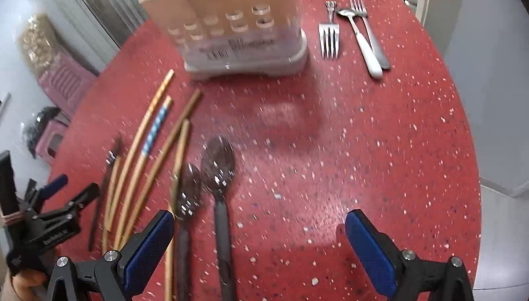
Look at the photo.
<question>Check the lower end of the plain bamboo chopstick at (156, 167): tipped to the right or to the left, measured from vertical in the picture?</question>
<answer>Left.</answer>
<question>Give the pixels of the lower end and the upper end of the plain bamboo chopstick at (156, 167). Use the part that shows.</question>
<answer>(122, 248) and (200, 90)</answer>
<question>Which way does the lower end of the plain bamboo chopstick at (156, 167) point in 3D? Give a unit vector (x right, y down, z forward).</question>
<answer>x=-0.37, y=0.87, z=-0.33</answer>
